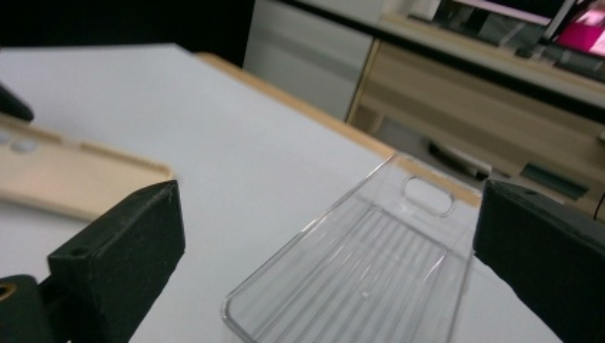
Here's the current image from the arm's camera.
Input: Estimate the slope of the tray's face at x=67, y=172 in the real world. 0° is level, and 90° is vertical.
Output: 9 degrees.
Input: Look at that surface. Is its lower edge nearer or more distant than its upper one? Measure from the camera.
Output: Nearer.
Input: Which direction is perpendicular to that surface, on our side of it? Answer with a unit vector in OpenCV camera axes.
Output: (0.37, -0.72, -0.58)
